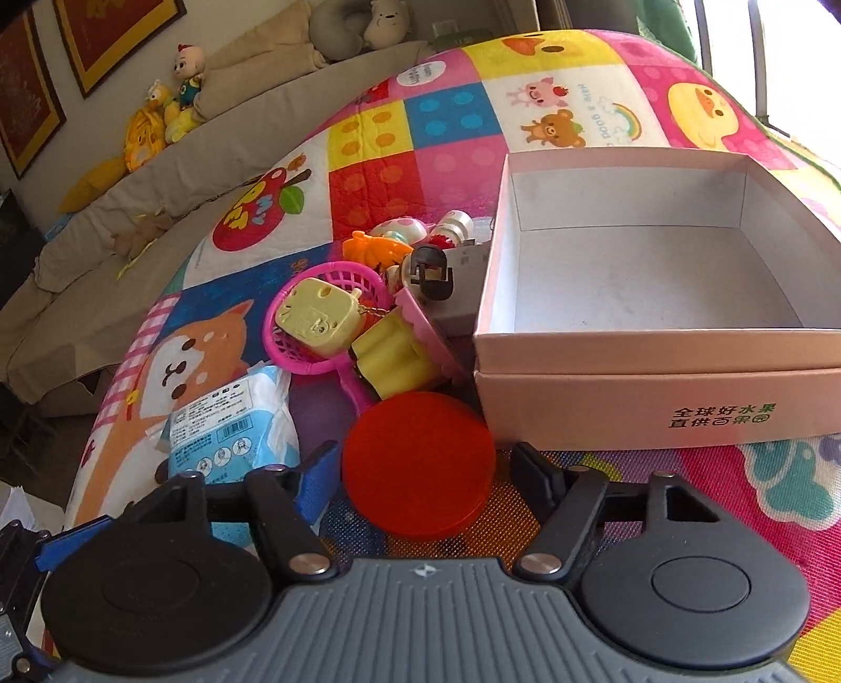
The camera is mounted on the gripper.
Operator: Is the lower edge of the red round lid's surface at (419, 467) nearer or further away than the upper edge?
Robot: Nearer.
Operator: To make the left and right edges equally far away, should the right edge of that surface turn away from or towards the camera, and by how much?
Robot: Turn it away from the camera by 12°.
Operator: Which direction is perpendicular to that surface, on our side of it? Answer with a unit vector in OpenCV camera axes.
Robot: (-0.19, -0.63, -0.75)
